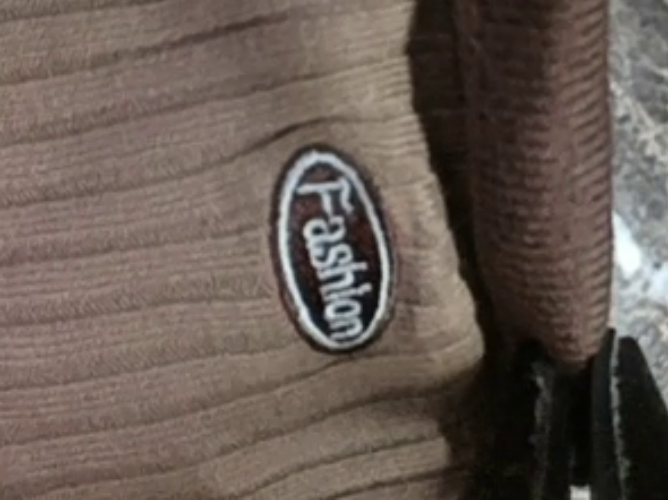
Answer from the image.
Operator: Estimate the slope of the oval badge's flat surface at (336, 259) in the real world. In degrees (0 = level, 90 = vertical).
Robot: 4 degrees.
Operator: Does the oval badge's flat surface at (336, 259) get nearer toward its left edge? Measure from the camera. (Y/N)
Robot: Y
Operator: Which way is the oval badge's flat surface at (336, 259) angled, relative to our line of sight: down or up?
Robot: Down.
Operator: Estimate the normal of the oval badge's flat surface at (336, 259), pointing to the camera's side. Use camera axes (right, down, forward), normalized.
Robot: x=0.32, y=0.26, z=-0.91
